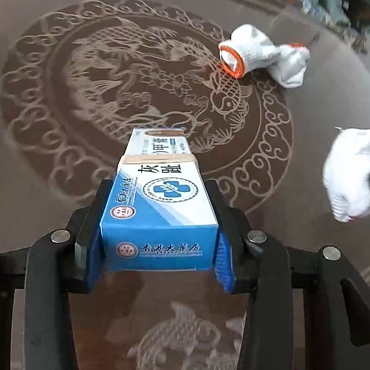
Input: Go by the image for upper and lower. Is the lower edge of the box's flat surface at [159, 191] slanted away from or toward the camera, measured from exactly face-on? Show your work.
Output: Normal (right, down, forward): [0.03, -0.88, -0.47]
Result: toward
